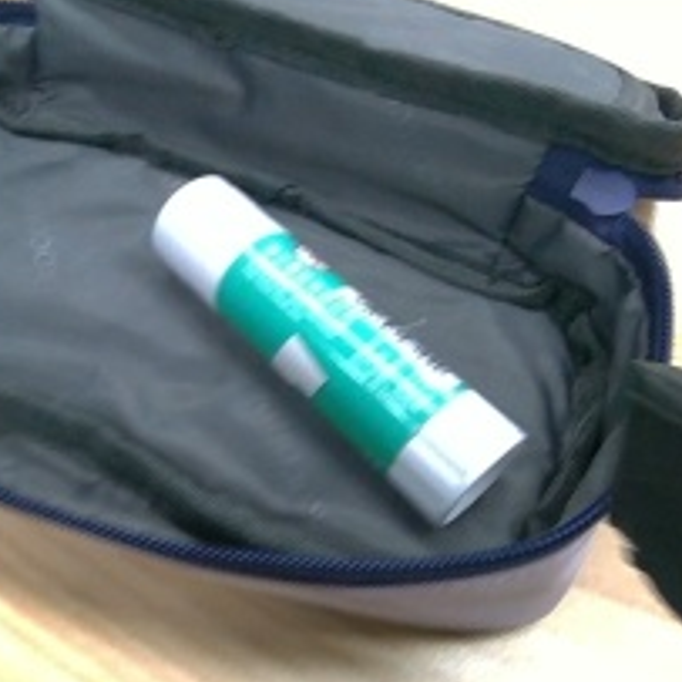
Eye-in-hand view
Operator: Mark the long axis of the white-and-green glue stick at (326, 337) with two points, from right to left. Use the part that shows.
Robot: (488, 485) and (171, 197)
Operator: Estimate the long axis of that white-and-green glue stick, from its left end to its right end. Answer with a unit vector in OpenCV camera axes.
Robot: (0.70, 0.63, -0.34)
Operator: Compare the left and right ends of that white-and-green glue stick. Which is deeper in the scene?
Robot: left
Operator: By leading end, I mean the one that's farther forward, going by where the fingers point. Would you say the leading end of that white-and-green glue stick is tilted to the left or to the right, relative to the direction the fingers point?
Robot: left
